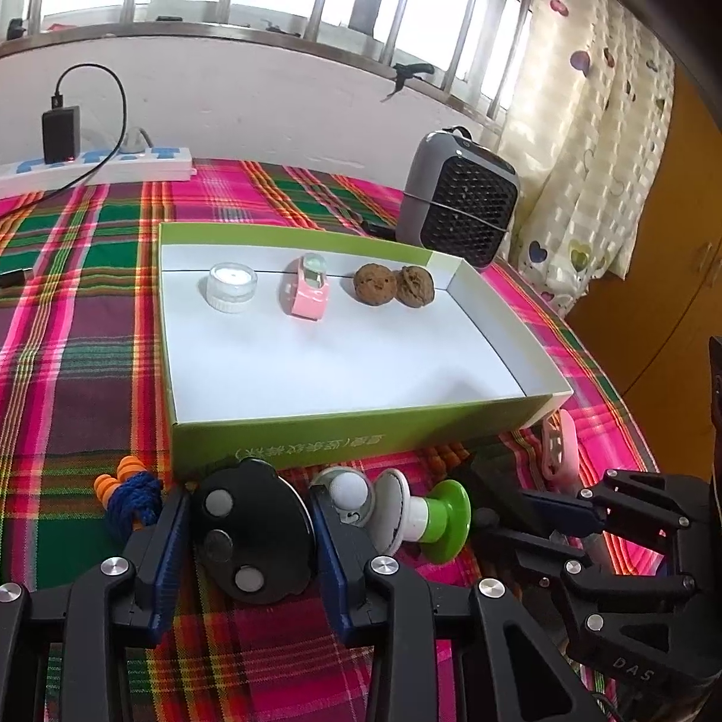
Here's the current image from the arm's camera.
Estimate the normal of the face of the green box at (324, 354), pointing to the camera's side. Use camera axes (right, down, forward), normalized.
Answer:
[0.38, -0.69, -0.62]
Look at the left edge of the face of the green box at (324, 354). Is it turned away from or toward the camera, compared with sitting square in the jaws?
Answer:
Toward
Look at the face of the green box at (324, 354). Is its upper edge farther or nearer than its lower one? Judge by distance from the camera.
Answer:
Farther
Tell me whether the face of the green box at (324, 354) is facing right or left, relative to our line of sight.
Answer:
Right
